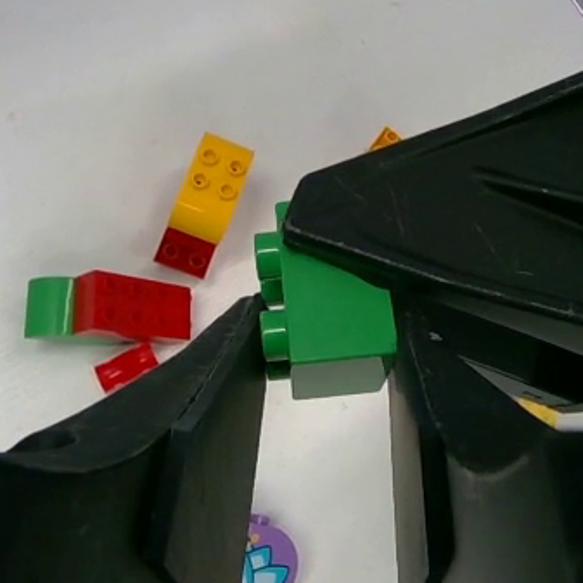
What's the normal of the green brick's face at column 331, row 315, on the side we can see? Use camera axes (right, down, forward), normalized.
[-0.19, -0.13, -0.97]
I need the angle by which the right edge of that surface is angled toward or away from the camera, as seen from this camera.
8 deg toward the camera
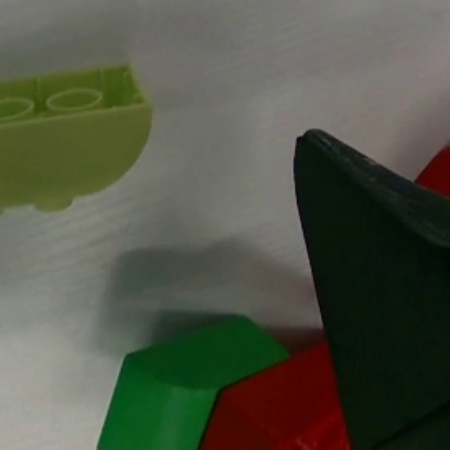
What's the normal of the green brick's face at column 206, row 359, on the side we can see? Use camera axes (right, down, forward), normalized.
[0.27, -0.87, -0.41]
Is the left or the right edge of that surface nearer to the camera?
the left edge
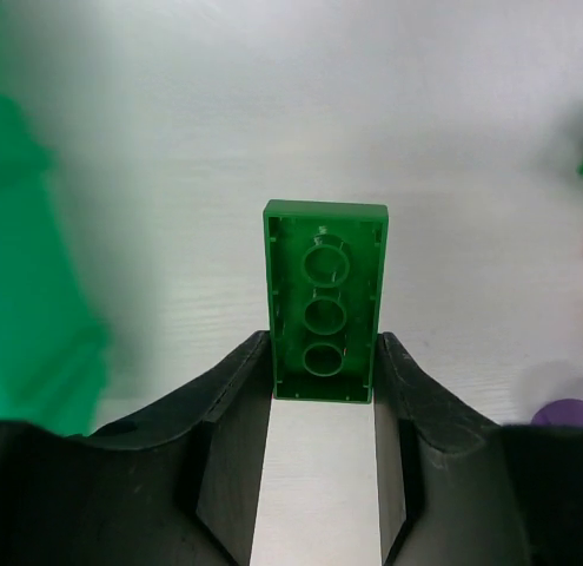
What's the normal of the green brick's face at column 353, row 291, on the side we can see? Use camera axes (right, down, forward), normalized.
[-0.14, 0.47, -0.87]
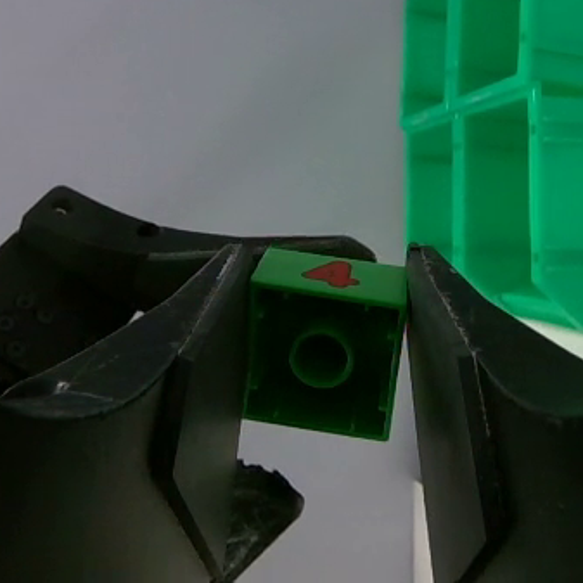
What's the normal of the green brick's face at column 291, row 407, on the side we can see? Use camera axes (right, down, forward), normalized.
[-0.14, 0.33, -0.93]
